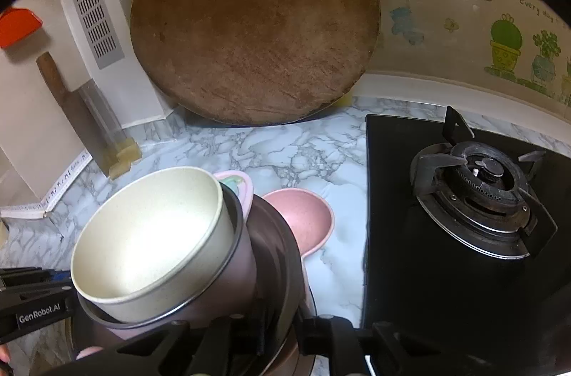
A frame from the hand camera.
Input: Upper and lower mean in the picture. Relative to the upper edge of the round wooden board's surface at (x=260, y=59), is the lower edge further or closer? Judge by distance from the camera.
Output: Further
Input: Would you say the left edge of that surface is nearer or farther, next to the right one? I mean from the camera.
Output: Farther
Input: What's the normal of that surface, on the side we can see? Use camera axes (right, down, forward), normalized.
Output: x=-0.13, y=0.71, z=-0.69
